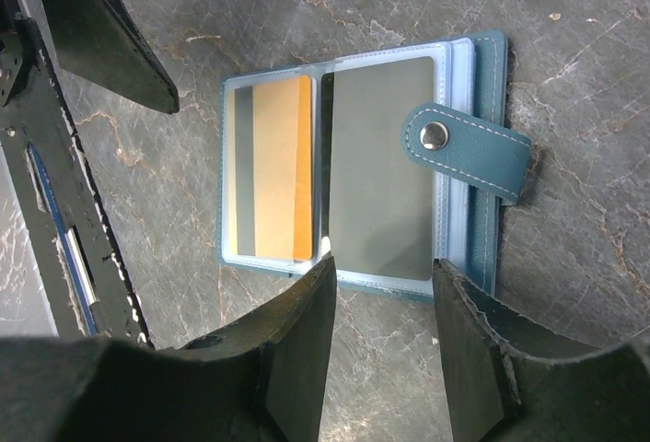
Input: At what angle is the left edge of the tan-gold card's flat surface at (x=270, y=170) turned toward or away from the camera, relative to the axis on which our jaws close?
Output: 28 degrees away
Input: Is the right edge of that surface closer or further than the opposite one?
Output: closer
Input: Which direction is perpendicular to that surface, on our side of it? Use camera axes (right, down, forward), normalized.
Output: x=-0.60, y=0.03, z=-0.80
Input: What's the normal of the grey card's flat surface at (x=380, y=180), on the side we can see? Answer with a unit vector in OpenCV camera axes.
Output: x=-0.60, y=0.07, z=-0.80
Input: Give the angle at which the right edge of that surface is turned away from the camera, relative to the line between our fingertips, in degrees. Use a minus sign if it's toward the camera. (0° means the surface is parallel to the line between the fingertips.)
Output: -28
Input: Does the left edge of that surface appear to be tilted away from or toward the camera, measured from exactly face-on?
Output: away
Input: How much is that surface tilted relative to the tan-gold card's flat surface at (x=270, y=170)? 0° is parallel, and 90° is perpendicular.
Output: 2 degrees
